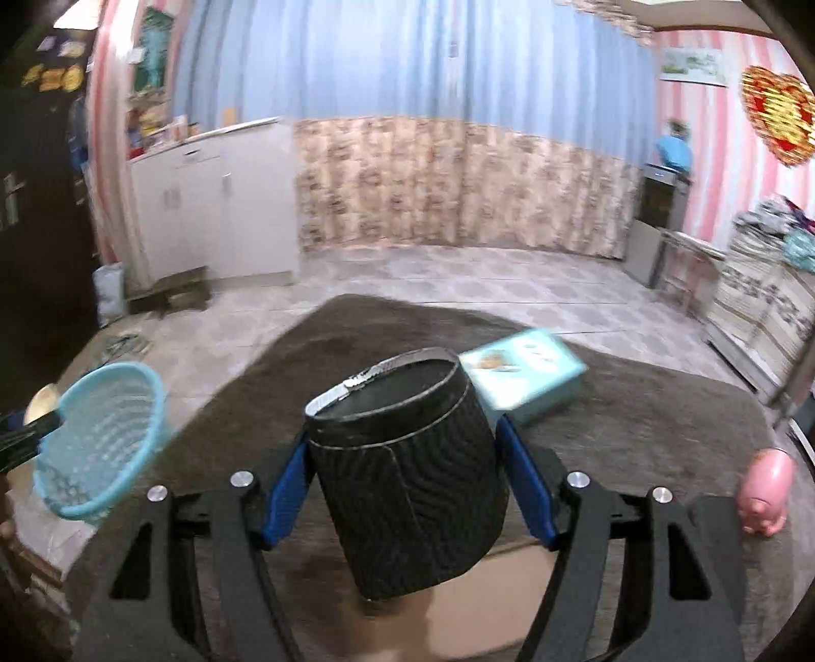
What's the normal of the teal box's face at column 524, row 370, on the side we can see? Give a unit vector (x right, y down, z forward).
[0.00, -0.76, -0.65]
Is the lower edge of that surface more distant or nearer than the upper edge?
Nearer.
